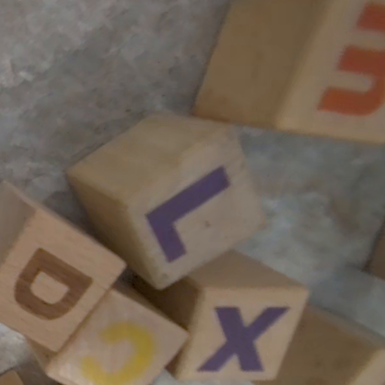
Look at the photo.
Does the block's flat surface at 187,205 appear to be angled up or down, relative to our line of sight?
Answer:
down
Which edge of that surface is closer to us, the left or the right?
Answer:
the left edge
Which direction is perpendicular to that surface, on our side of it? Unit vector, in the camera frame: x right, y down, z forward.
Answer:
[0.56, 0.27, -0.78]
